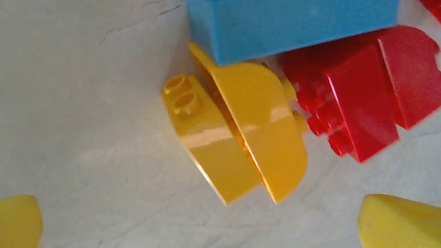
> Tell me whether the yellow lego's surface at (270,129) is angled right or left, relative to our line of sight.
Right.
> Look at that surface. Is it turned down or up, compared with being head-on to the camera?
Down.
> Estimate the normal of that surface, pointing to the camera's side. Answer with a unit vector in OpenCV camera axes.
(0.31, 0.48, -0.82)
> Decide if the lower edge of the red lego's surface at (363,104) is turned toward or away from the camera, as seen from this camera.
Away from the camera.
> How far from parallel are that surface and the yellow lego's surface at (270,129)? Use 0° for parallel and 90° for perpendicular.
0 degrees.
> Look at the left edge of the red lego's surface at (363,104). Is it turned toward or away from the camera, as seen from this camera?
Toward the camera.
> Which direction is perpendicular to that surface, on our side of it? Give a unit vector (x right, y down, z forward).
(0.31, 0.47, -0.82)
